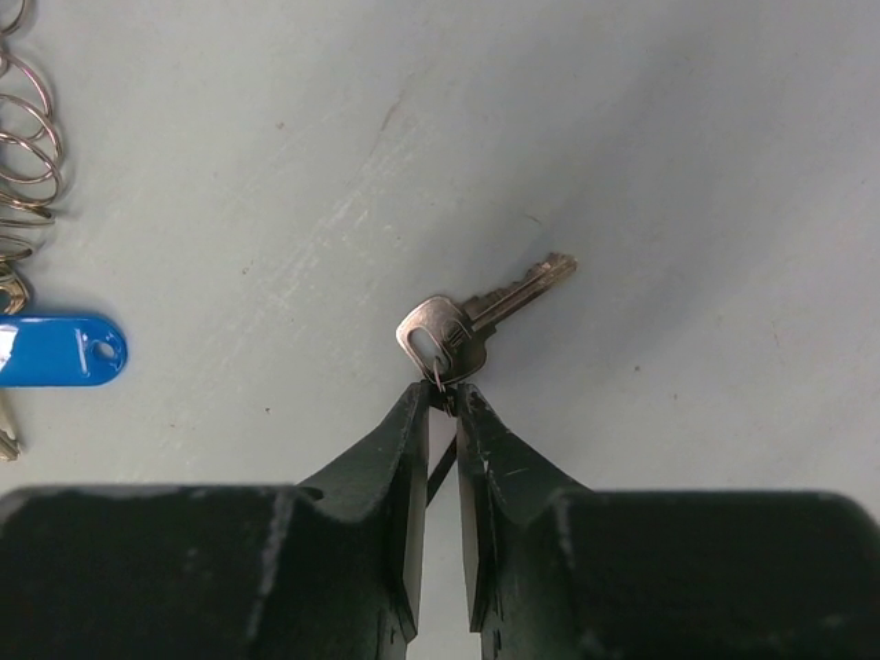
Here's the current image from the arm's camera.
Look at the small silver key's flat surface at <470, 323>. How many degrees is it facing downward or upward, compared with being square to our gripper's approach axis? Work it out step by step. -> Normal (right, down, forward): x=-0.17, y=0.11, z=-0.98
Fingers: x=0.01, y=-0.77, z=0.64
Result: up by 44°
